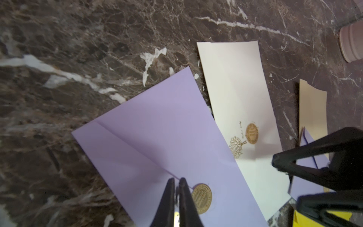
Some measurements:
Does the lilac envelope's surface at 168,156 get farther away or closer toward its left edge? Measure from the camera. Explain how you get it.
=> Normal (right, down, forward): (0.43, -0.08, -0.90)
Result: Closer
